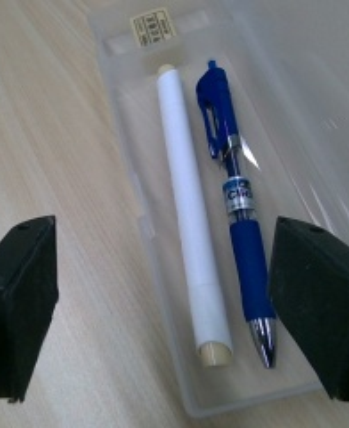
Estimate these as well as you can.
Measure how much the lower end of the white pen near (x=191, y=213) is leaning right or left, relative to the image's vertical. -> right by 9 degrees
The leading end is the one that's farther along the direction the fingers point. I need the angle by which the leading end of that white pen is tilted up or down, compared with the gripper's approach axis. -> up by 44 degrees
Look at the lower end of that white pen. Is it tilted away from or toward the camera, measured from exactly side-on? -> toward
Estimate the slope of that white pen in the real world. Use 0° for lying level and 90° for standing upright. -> 0 degrees
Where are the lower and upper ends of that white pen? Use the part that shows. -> (x=216, y=365) and (x=167, y=65)
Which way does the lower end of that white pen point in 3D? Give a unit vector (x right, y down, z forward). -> (0.12, 0.88, -0.45)
